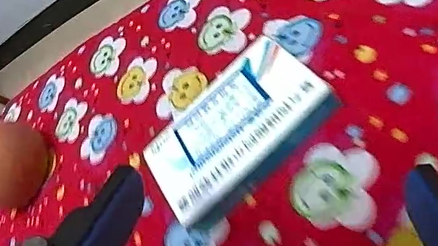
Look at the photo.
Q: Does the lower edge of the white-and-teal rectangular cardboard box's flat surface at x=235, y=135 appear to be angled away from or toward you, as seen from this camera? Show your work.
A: Normal (right, down, forward): x=-0.51, y=-0.41, z=-0.75
Result: Toward me.
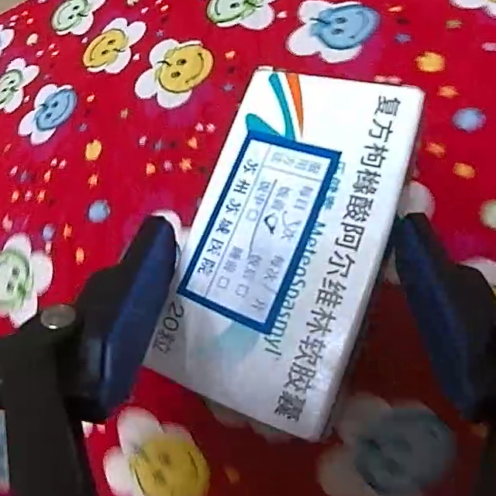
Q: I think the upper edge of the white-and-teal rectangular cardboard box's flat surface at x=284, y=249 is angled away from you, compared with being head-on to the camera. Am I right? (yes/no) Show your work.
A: Normal (right, down, forward): x=-0.41, y=-0.18, z=-0.90
Result: Yes.
